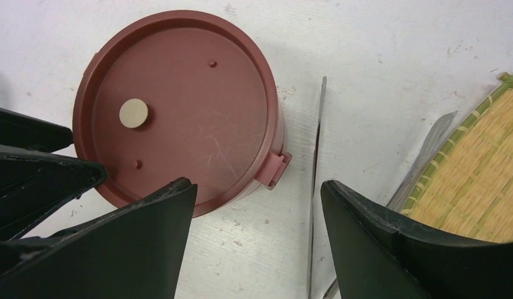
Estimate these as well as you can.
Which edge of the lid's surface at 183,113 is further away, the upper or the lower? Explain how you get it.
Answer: Normal (right, down, forward): (-0.14, -0.12, -0.98)
Result: upper
